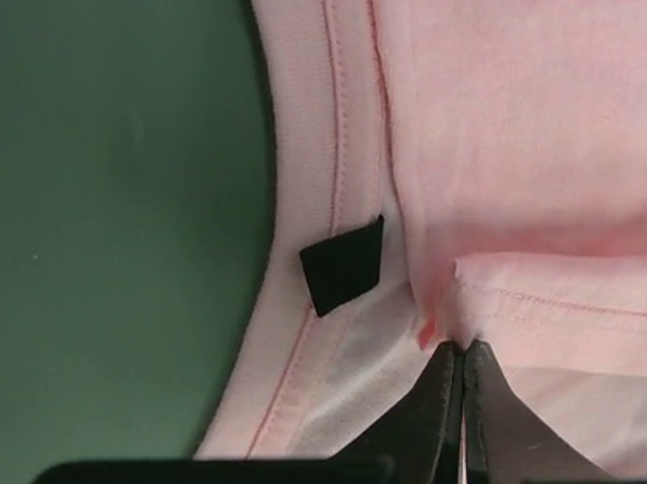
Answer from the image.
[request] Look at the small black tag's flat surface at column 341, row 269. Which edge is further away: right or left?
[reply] the right edge
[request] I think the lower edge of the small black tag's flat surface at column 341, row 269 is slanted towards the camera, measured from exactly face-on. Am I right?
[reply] no
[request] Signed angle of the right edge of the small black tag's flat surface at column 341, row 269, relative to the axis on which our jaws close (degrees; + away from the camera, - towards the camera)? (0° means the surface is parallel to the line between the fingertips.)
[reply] 42
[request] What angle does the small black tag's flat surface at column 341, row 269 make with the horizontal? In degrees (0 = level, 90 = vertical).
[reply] 8°
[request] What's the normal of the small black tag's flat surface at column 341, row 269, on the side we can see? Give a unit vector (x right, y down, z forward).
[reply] x=0.50, y=0.34, z=-0.80
